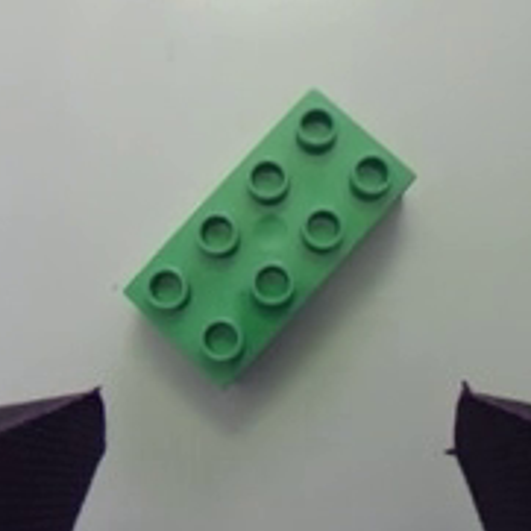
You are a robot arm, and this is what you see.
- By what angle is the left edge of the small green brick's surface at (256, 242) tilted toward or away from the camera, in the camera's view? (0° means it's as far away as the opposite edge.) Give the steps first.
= Normal (right, down, forward): (-0.01, -0.06, -1.00)
Result: 1° away.
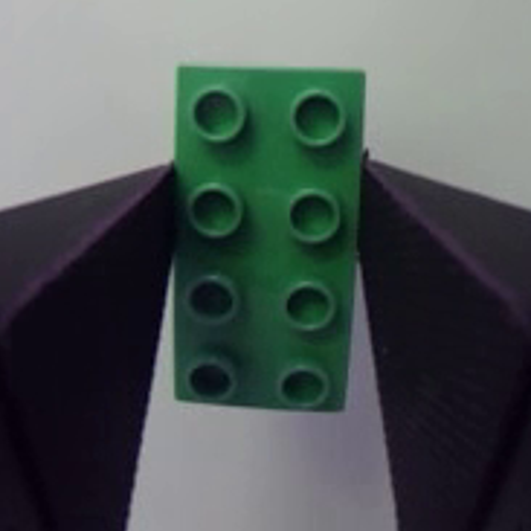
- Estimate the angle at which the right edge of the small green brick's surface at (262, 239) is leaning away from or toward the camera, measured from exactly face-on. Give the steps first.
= Normal (right, down, forward): (-0.10, 0.25, -0.96)
Result: 6° toward.
